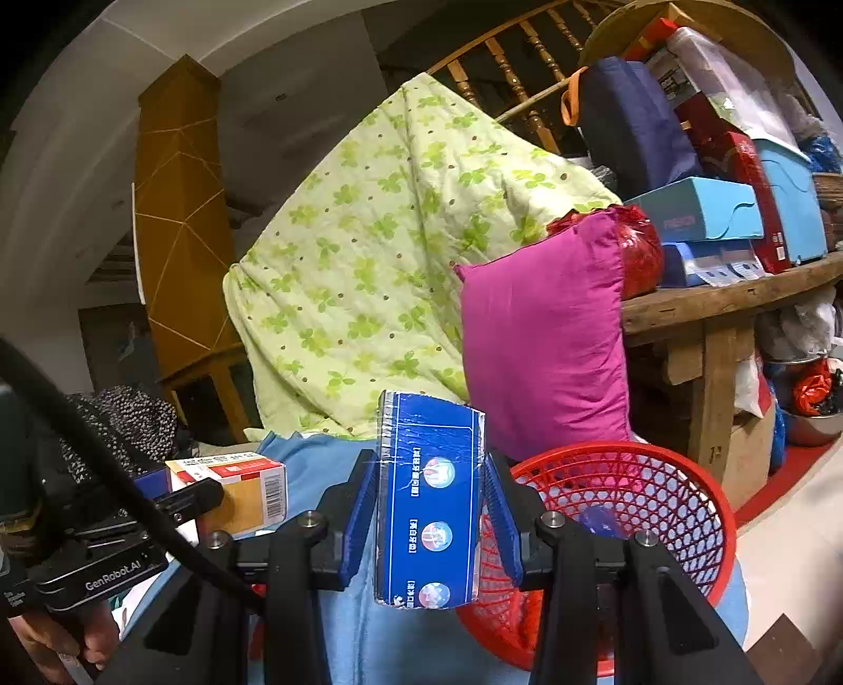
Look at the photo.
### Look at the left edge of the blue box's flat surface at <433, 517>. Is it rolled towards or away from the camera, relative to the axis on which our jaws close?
Towards

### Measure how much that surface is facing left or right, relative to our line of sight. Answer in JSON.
{"direction": "right", "degrees": 13}

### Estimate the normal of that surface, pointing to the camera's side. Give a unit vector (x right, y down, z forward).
(0.19, -0.44, -0.88)

